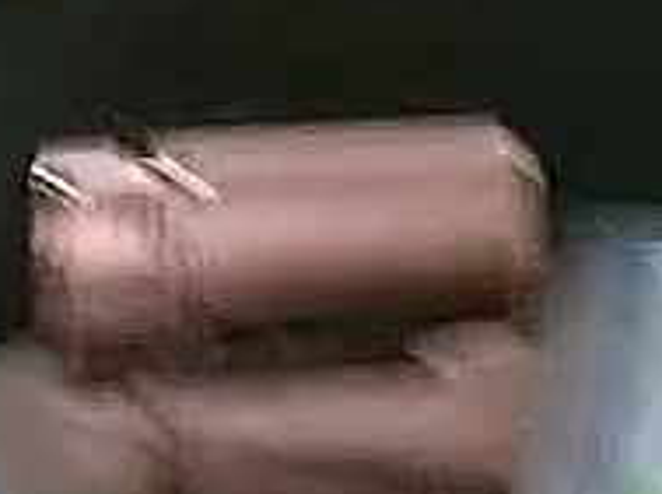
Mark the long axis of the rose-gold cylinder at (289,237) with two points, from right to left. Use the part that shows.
(546,211) and (32,267)
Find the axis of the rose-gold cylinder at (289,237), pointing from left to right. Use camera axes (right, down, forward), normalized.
x=0.99, y=-0.10, z=0.04
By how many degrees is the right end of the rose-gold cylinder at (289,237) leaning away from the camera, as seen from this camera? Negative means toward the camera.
1
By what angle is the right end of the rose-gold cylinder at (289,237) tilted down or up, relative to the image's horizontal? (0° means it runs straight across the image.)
6 degrees up.
